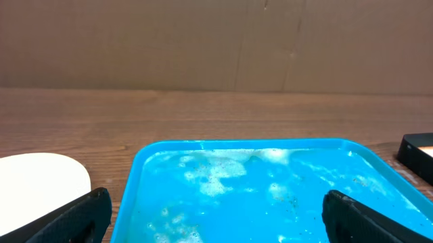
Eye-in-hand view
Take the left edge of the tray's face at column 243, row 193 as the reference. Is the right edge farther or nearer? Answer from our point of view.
Farther
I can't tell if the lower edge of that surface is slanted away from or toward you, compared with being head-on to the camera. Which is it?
Toward me
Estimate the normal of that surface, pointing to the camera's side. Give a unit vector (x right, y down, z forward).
x=0.07, y=-0.86, z=-0.51
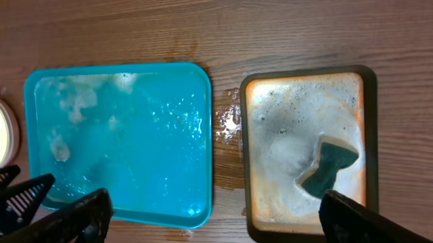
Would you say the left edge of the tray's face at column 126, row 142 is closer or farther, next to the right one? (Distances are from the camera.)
Farther
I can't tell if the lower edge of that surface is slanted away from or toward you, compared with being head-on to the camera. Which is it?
Away from me
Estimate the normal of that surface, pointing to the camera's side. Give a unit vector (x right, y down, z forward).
x=-0.22, y=0.08, z=-0.97
